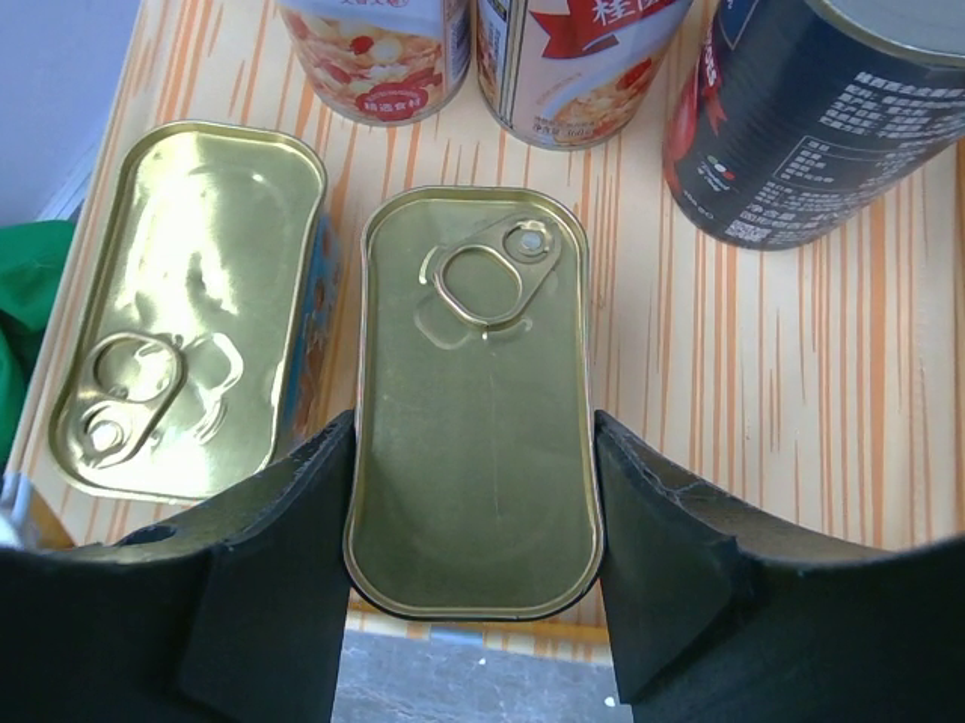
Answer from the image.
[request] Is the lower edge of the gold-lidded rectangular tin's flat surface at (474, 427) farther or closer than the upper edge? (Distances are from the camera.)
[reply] closer
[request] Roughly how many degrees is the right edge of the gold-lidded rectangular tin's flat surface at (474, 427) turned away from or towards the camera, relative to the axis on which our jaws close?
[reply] away from the camera by 1°
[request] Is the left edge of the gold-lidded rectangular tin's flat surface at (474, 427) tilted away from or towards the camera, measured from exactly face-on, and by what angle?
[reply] 0°
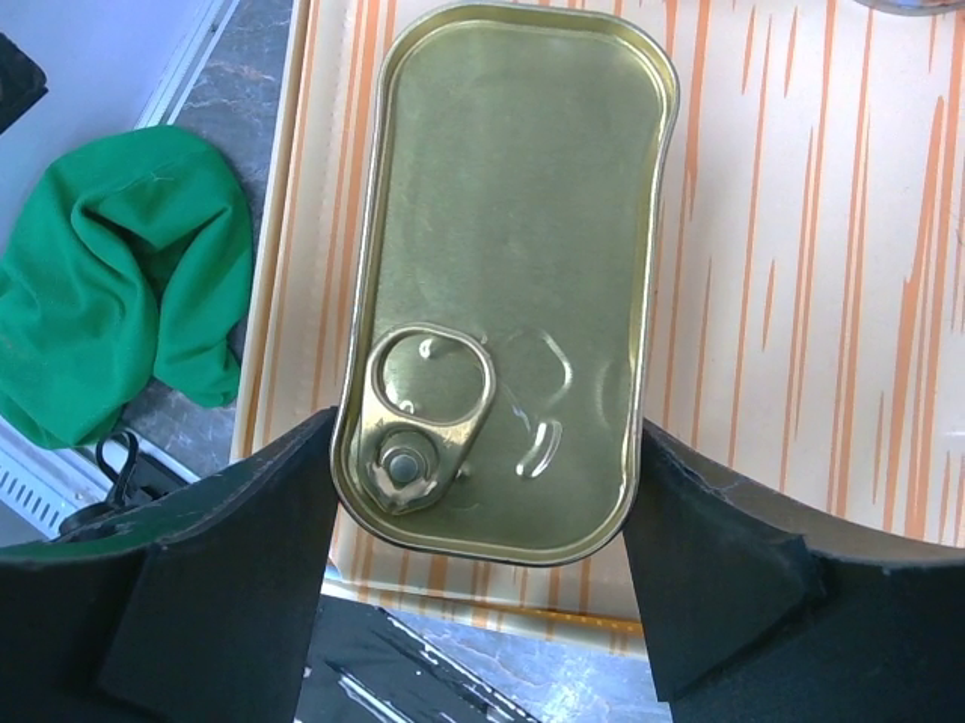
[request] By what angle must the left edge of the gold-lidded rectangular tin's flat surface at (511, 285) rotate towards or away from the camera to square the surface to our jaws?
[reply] turn it towards the camera by 2°
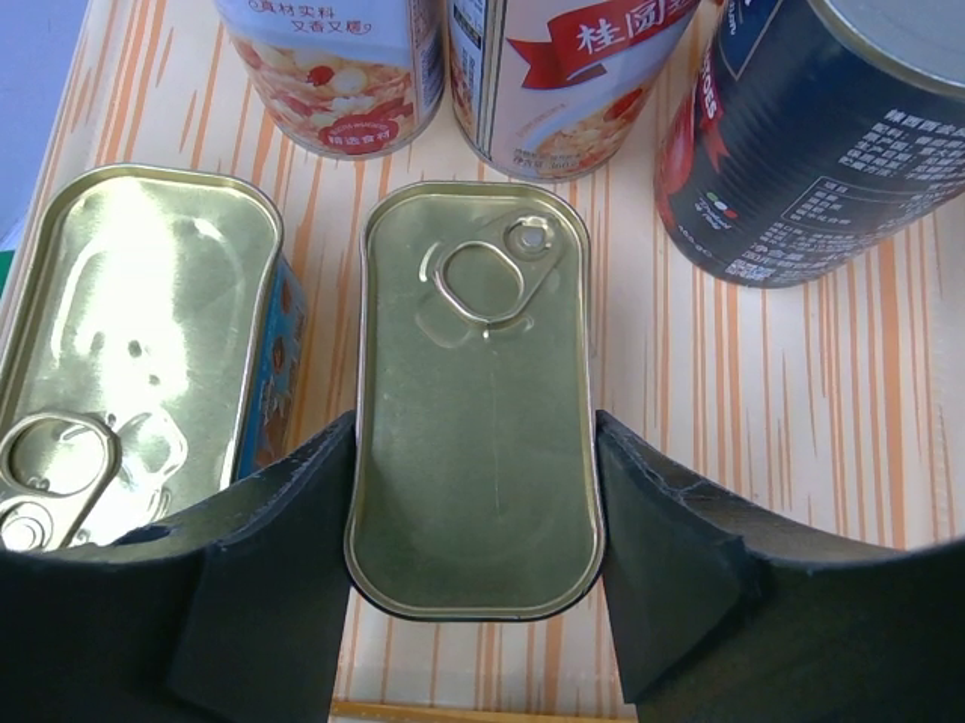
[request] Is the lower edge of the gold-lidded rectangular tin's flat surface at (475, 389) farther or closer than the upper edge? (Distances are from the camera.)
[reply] closer
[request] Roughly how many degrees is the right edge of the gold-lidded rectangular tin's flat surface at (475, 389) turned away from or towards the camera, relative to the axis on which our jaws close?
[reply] away from the camera by 1°
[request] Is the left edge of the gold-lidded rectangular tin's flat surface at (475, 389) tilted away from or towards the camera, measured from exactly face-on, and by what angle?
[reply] 0°
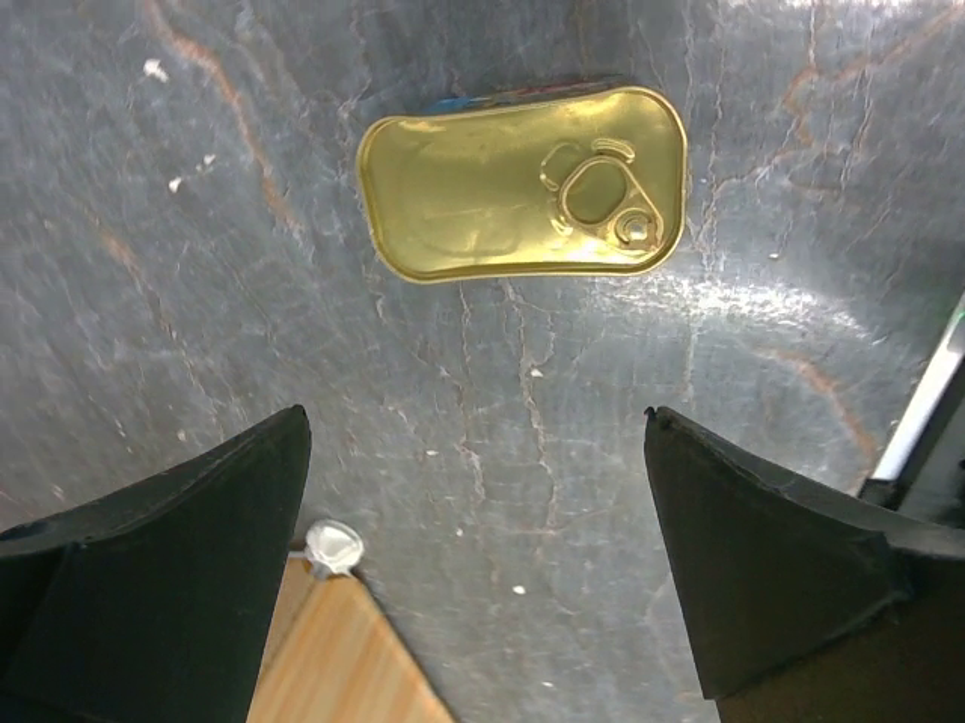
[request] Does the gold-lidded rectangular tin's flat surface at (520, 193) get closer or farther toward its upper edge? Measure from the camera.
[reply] closer
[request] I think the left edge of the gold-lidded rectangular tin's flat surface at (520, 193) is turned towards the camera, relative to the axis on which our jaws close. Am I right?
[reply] no
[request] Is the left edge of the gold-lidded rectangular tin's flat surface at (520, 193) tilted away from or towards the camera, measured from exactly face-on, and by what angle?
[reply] away from the camera by 9°
